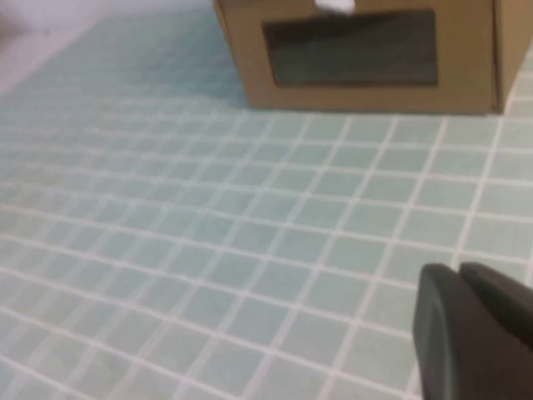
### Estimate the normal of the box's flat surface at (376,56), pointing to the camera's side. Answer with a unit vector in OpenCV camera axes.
(-0.45, 0.72, -0.53)

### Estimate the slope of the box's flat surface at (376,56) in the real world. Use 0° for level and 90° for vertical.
87 degrees

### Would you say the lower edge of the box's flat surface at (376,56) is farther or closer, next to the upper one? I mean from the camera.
Farther

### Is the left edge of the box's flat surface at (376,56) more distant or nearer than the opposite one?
More distant

